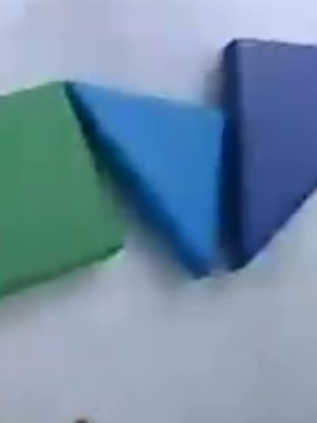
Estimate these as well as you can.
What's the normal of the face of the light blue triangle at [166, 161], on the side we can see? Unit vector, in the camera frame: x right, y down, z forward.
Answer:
(0.36, -0.24, -0.90)
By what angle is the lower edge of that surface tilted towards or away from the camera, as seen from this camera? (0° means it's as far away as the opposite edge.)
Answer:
18 deg towards the camera
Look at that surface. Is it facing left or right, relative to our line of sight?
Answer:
Right
